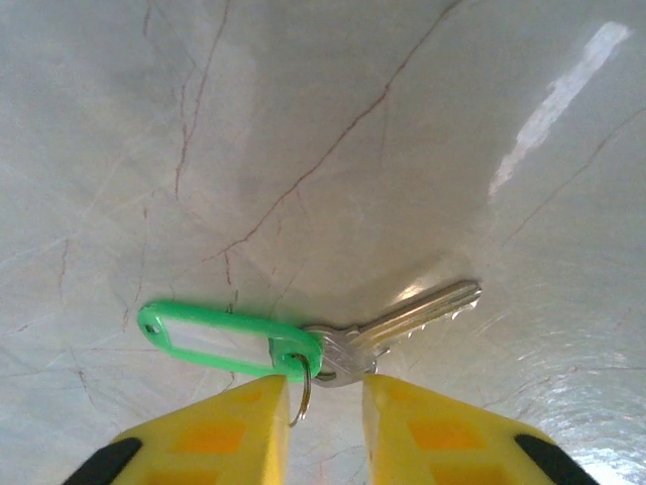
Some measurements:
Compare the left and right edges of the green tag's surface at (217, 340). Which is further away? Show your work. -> Normal (right, down, forward): [-0.15, 0.65, -0.74]
Result: Left.
